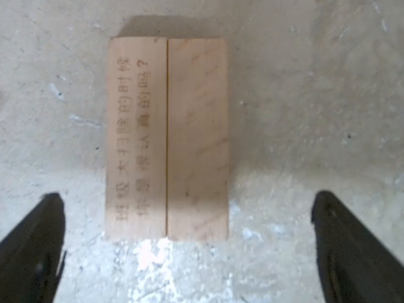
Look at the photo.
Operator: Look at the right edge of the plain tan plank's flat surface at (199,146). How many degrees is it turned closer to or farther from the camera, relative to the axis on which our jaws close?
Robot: 0 degrees
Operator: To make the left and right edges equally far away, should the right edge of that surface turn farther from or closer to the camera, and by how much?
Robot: Turn it 3 degrees closer to the camera
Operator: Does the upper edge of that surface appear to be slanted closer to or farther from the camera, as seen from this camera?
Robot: Closer
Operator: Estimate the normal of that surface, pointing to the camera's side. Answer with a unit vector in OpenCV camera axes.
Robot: (0.06, 0.26, -0.96)
